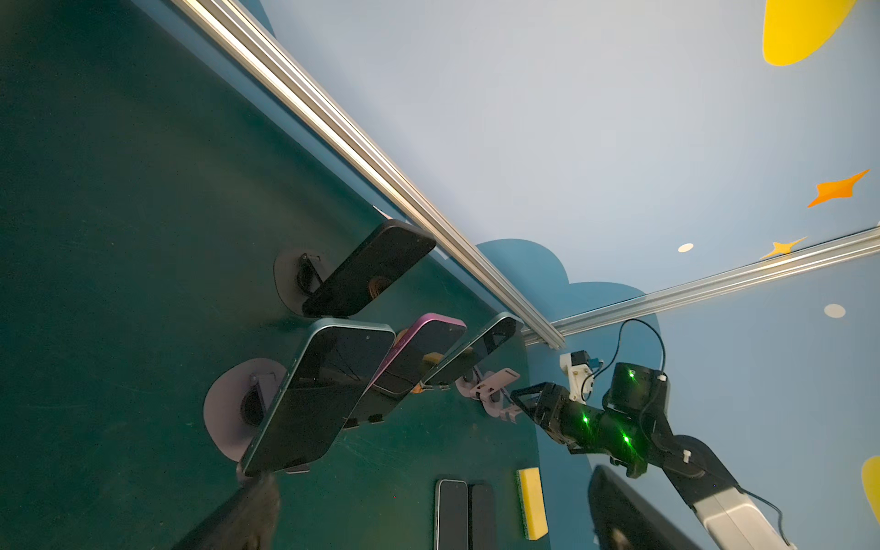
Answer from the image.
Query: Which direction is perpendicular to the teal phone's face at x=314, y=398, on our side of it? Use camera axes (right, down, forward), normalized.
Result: [0.56, 0.54, -0.63]
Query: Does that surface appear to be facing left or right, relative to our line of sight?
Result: right
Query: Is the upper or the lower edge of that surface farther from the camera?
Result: lower
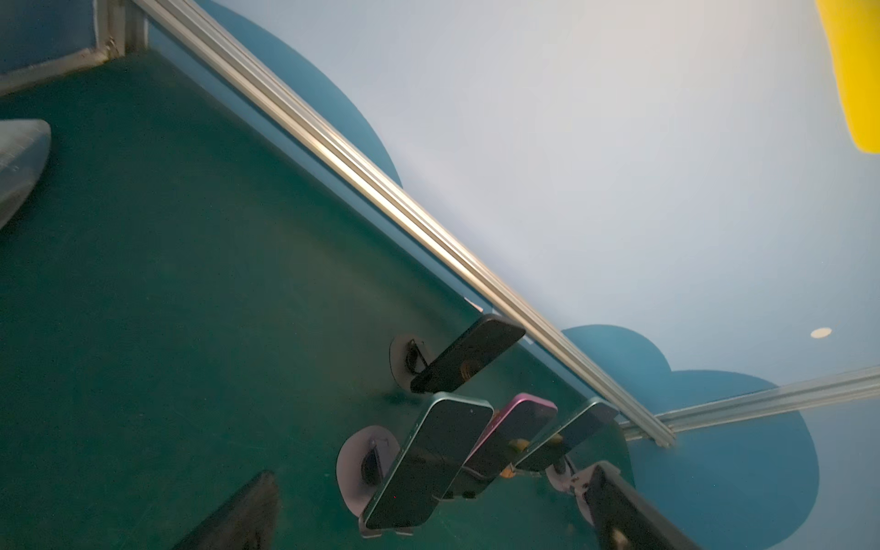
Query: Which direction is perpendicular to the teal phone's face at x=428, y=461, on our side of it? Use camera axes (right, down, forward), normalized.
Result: [0.38, 0.35, -0.86]
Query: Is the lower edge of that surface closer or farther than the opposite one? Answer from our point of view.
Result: farther
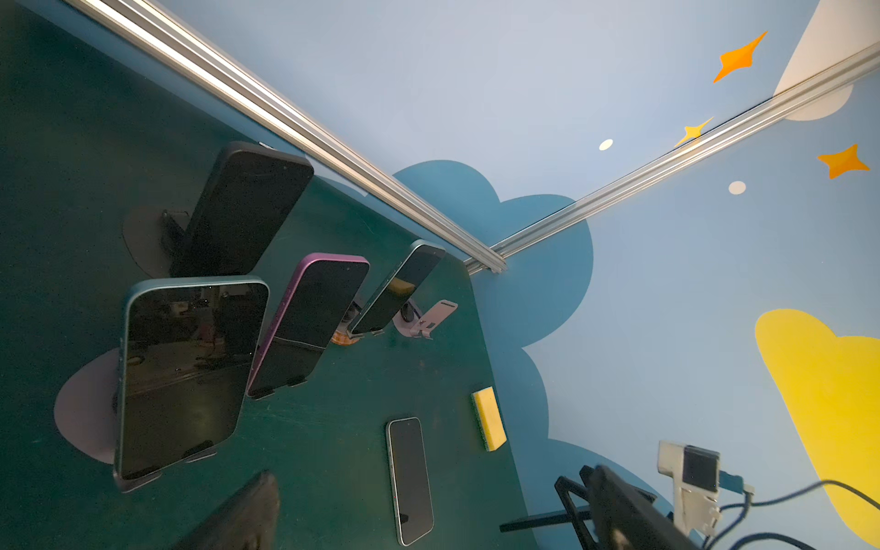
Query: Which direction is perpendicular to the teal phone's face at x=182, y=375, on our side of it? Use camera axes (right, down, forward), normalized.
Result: [0.72, 0.53, -0.44]
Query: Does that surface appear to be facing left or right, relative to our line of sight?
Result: right
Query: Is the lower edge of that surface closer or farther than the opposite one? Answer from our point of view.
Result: farther
